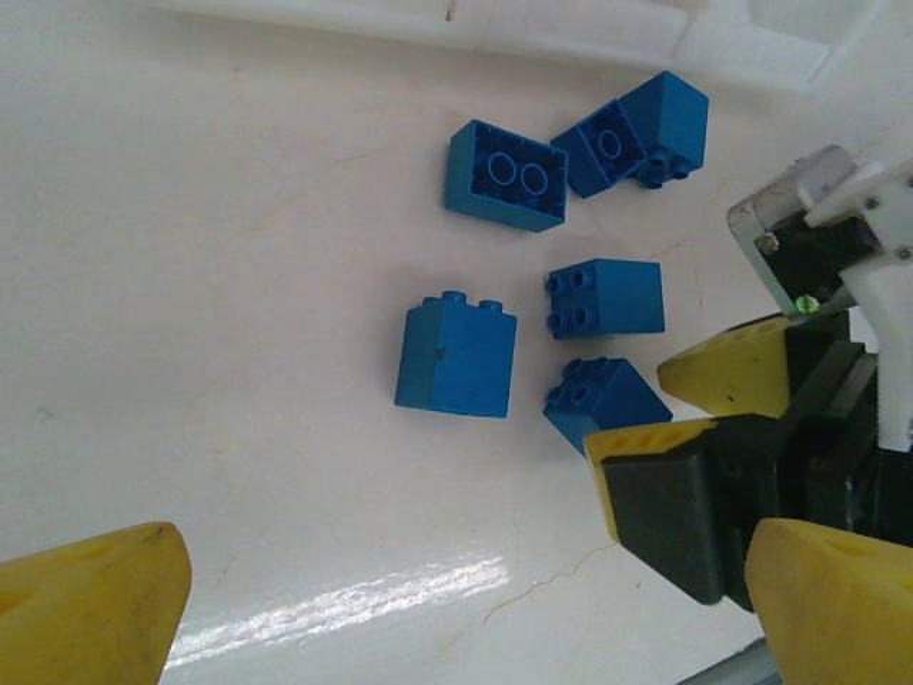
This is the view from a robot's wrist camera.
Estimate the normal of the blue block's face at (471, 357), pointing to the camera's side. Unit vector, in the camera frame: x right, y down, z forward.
x=0.47, y=-0.08, z=-0.88
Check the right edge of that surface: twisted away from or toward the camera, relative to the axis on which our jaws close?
away
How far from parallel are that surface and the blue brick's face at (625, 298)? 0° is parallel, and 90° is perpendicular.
1°
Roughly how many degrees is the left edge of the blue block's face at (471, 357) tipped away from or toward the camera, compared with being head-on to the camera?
toward by 30°
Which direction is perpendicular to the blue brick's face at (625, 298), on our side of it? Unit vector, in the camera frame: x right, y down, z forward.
x=0.48, y=-0.06, z=-0.88
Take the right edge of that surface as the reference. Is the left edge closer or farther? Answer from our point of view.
closer
